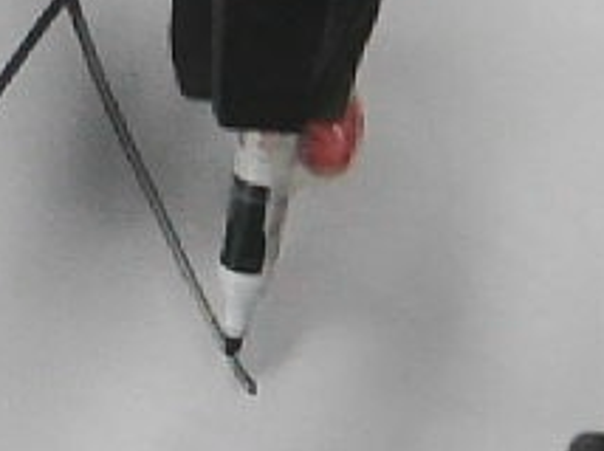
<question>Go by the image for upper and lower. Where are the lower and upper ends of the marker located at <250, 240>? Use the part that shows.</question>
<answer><228, 353> and <273, 129></answer>
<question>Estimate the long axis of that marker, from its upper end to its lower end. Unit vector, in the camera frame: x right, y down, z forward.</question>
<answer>x=-0.17, y=0.78, z=0.60</answer>
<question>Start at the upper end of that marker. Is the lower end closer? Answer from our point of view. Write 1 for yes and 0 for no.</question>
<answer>0</answer>
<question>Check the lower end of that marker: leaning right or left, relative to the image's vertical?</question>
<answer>left</answer>
